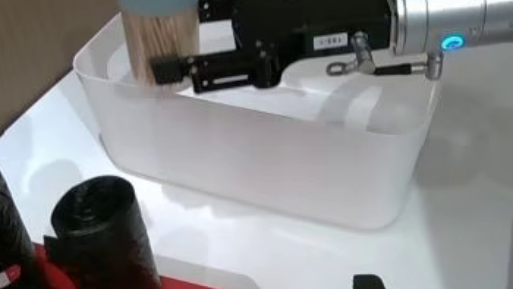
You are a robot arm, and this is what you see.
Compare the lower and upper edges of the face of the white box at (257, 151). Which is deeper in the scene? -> Lower
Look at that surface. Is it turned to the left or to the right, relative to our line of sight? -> Left
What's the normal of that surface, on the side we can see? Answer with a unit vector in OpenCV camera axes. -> x=-0.36, y=0.69, z=-0.63
